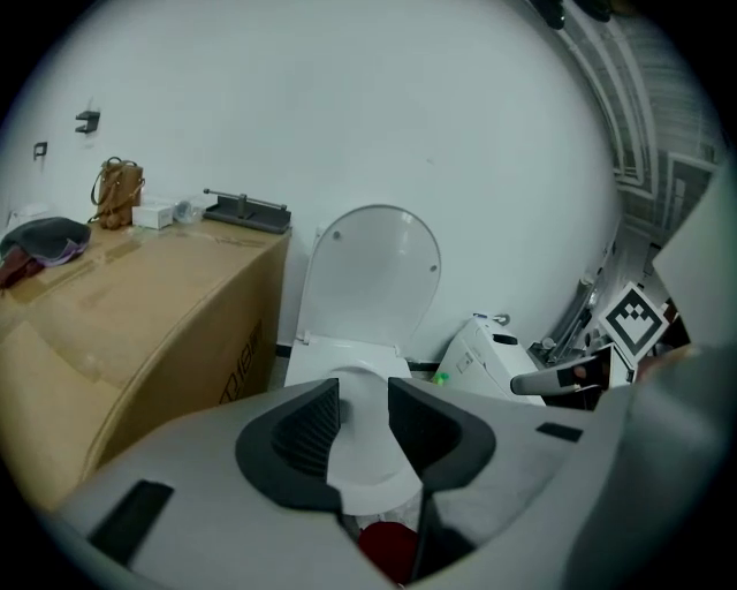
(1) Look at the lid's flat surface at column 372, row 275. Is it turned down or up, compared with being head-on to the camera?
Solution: Down.
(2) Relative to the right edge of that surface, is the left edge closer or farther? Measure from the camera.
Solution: Closer.
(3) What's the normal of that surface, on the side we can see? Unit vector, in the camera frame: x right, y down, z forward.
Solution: [0.21, 0.39, -0.90]
